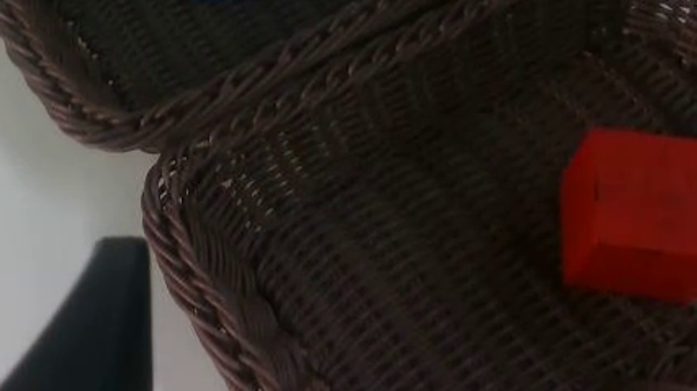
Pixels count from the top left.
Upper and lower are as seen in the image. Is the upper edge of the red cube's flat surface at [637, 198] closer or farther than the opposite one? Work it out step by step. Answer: Normal (right, down, forward): x=0.06, y=-0.40, z=-0.91
Result: Farther
